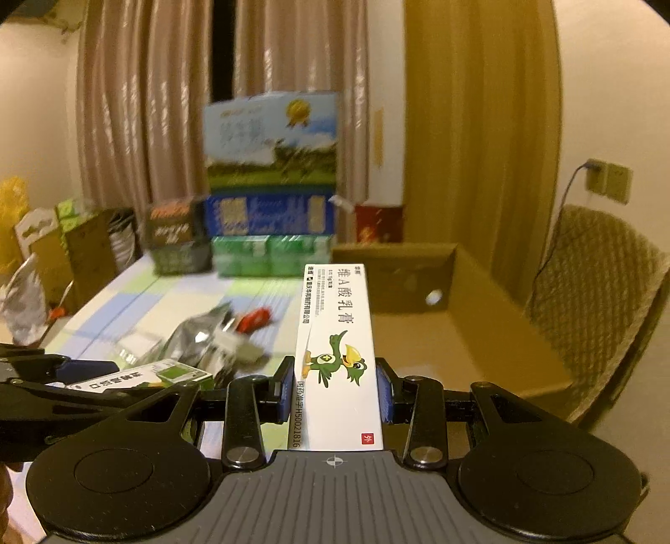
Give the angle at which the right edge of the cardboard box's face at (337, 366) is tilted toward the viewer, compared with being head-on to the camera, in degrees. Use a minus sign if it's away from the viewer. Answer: 1
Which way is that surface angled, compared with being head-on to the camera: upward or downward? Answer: upward
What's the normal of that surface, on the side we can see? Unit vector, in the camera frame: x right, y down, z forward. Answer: [-0.02, -0.79, -0.62]
